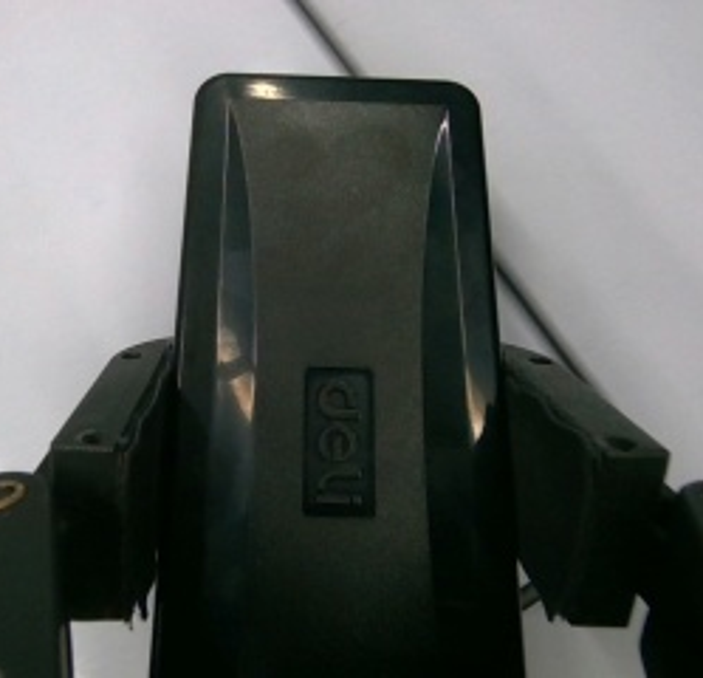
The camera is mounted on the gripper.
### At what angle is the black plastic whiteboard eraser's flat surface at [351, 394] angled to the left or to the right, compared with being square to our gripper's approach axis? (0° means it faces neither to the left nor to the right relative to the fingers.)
to the left by 2°

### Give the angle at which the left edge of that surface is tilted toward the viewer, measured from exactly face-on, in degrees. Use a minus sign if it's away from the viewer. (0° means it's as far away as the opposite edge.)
7

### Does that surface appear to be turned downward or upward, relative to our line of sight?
upward

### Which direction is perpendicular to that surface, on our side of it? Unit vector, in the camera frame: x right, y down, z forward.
[0.12, -0.30, -0.95]

